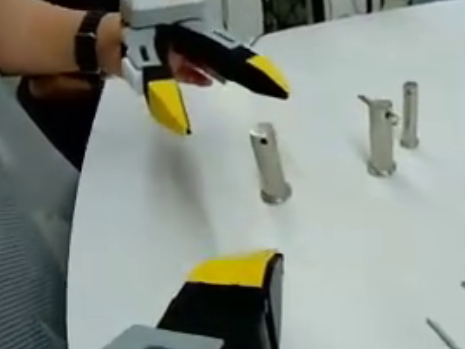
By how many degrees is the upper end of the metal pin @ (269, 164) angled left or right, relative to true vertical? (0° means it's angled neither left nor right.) right by 1°
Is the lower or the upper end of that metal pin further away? the lower end
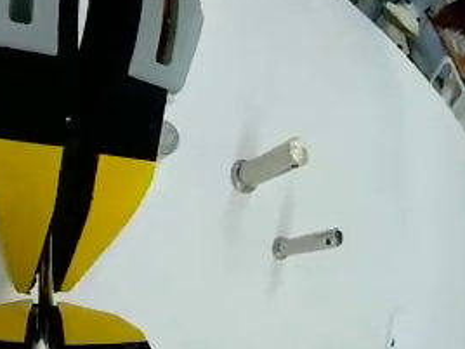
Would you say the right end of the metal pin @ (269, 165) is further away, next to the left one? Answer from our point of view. no
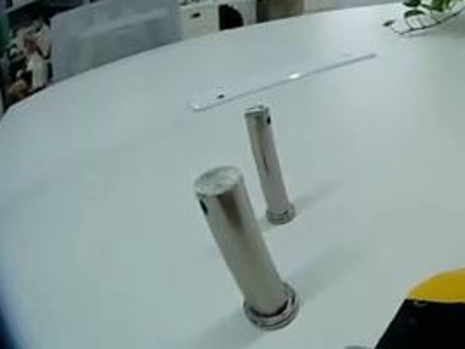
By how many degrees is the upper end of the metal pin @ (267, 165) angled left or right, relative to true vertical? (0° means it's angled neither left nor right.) 0°
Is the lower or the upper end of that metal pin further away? the lower end
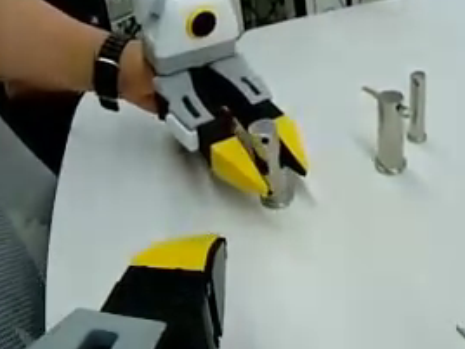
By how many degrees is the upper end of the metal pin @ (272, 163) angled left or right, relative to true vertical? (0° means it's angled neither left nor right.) left by 4°
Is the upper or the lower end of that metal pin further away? the lower end
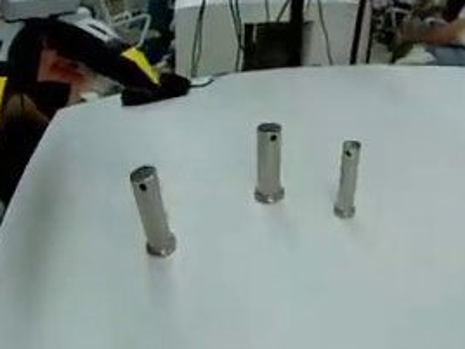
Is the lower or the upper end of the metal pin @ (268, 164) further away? the lower end
